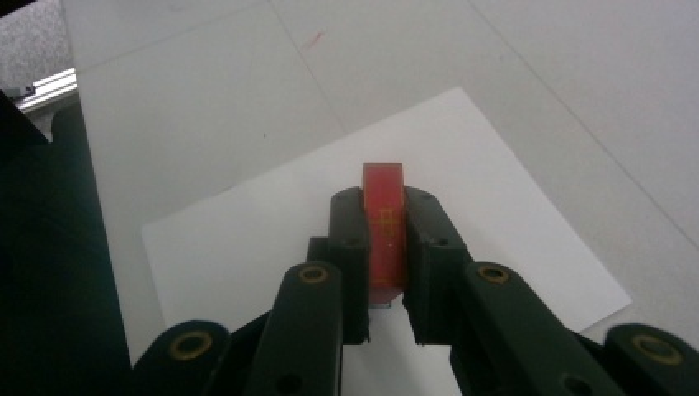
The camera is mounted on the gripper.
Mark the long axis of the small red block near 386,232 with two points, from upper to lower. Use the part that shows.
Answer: 382,163 and 389,304
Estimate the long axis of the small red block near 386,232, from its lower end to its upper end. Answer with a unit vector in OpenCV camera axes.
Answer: (0.00, -0.89, 0.45)
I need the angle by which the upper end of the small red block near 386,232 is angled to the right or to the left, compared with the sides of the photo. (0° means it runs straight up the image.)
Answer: 3 degrees to the left
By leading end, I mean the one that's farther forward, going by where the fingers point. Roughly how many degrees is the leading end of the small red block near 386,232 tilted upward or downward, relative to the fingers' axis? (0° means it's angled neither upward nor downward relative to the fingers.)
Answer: 45 degrees upward
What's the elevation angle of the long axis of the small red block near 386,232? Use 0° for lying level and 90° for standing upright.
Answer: 3 degrees
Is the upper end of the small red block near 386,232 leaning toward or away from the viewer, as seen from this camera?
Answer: away from the viewer
